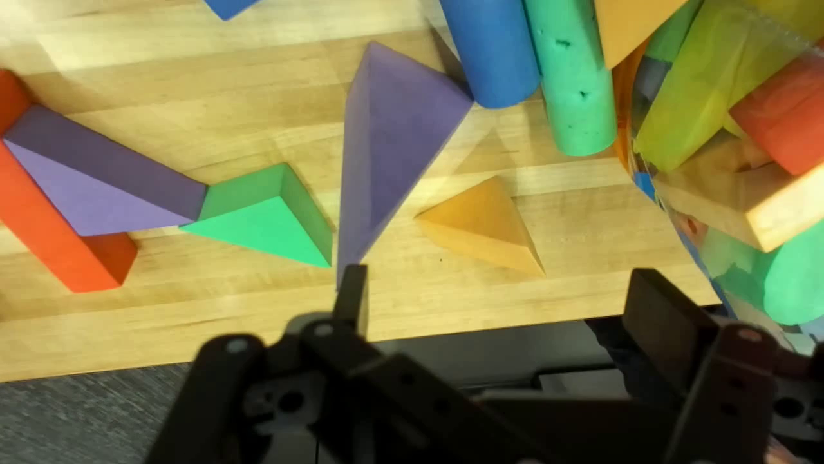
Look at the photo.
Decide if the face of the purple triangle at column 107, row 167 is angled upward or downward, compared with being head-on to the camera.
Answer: up
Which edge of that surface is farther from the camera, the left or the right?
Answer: right
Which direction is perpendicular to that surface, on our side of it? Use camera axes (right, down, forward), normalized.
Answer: (0.64, -0.57, -0.51)
